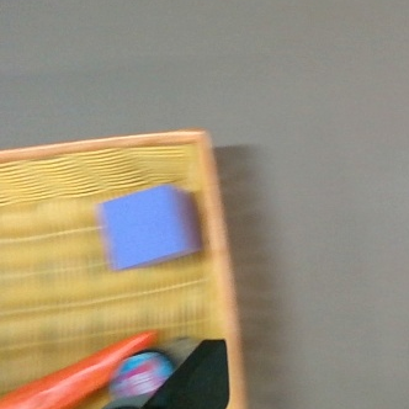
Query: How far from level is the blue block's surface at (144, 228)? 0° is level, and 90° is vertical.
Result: 2 degrees.
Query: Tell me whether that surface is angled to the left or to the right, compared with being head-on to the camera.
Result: Left.
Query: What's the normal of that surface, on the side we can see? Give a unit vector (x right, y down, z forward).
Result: (-0.34, -0.10, -0.94)
